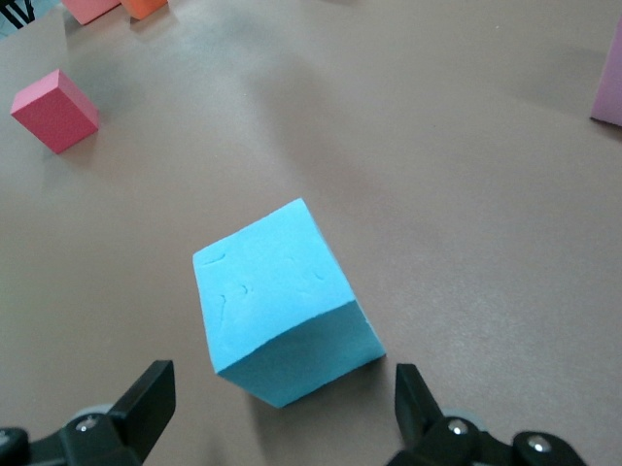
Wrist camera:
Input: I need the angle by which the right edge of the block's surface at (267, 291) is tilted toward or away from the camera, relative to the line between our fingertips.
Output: Toward the camera by 17 degrees
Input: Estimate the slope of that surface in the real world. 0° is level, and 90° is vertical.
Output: 2 degrees
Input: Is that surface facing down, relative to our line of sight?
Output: Nope
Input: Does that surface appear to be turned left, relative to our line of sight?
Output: Yep
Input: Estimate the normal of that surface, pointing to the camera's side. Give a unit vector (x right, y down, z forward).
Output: x=-0.29, y=-0.58, z=-0.76
